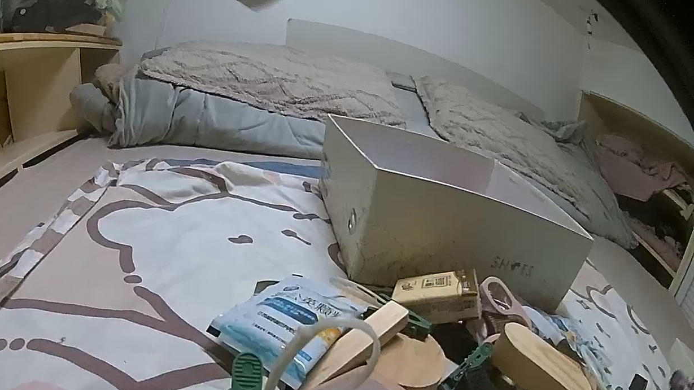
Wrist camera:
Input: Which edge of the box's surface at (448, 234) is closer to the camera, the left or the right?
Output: The left edge
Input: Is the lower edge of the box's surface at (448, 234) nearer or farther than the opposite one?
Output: Farther
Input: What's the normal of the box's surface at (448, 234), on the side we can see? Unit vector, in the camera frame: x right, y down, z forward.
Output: [0.17, 0.40, -0.90]
